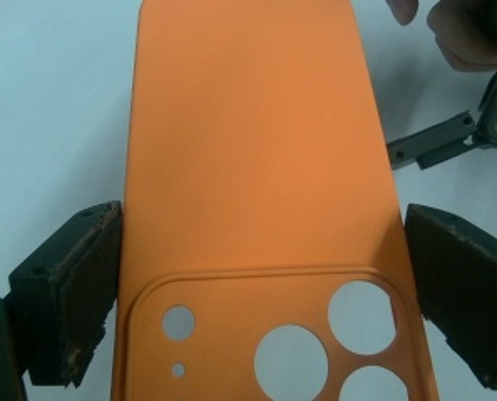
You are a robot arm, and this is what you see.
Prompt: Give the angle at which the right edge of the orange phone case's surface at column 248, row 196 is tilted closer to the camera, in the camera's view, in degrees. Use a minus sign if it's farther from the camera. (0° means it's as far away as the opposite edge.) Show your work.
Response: Normal (right, down, forward): [0.06, -0.35, -0.94]
Result: -4

